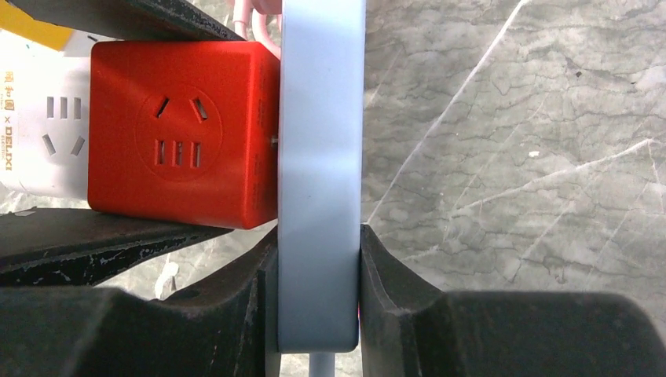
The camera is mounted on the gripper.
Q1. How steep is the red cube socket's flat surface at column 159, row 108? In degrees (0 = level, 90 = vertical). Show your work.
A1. Normal (right, down, forward): [-0.15, 0.06, -0.99]
Up: [-0.36, -0.10, -0.93]
Result: 16 deg.

